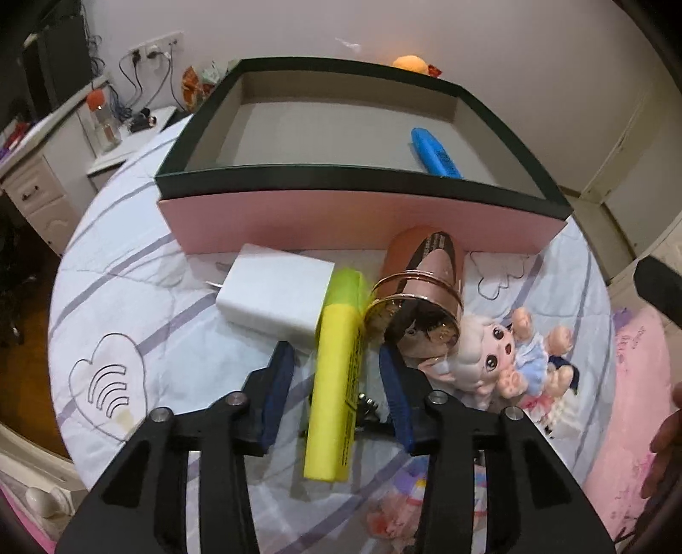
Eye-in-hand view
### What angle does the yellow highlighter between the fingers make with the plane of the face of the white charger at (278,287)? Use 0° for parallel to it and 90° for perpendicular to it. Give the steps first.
Ends: upper (348,268); lower (324,481)
Axis, lower to upper (right, down, forward): [0.09, -0.83, 0.54]
Other normal: [0.12, -0.49, -0.86]
Result: 3 degrees.

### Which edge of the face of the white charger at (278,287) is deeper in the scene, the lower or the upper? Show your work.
Normal (right, down, forward): [0.12, -0.49, -0.86]
Result: The upper edge.

